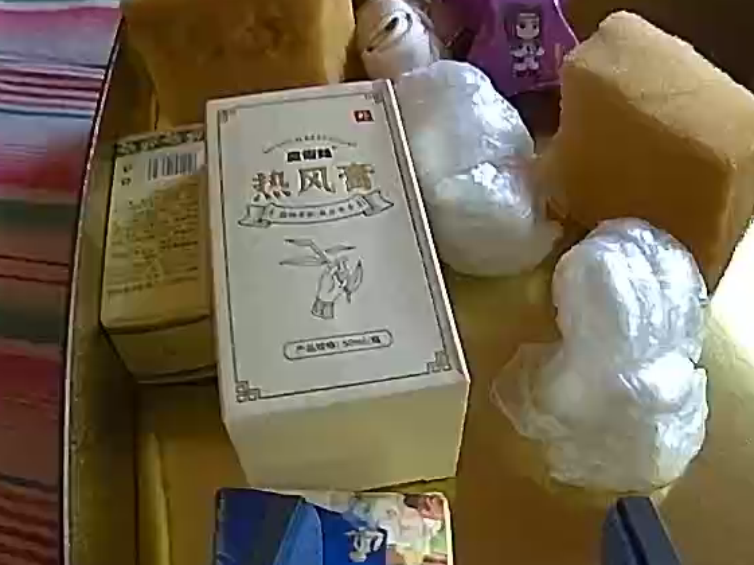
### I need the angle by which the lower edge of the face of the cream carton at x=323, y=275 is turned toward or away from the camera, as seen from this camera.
36° toward.

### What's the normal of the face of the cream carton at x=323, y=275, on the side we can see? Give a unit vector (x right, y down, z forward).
(0.00, -0.58, -0.82)

